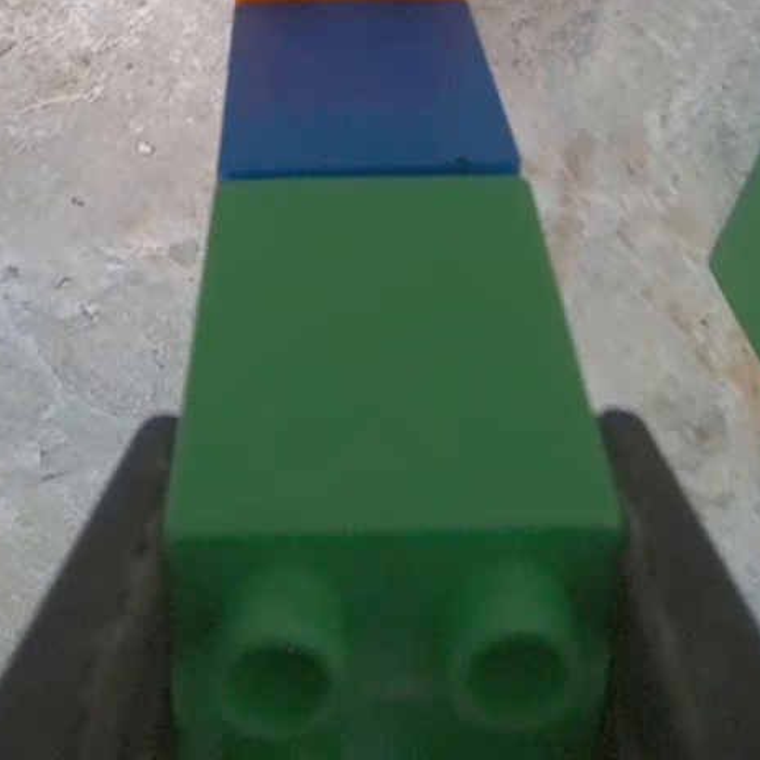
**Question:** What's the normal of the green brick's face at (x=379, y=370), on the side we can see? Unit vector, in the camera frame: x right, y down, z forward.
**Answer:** [0.04, -0.73, -0.68]

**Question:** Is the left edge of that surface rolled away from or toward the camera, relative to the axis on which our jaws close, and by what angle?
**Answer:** 2° toward

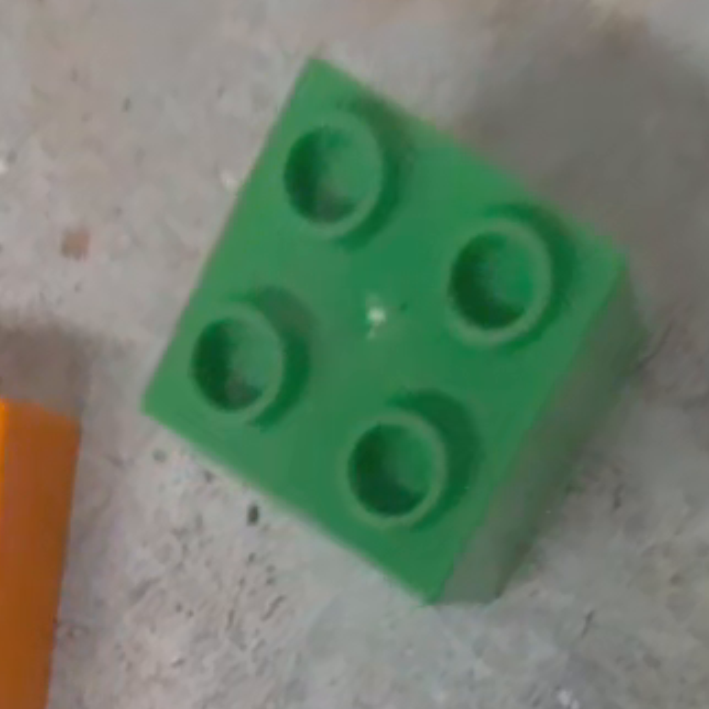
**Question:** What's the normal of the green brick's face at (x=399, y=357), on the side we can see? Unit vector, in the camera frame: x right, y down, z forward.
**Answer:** [-0.21, -0.13, -0.97]

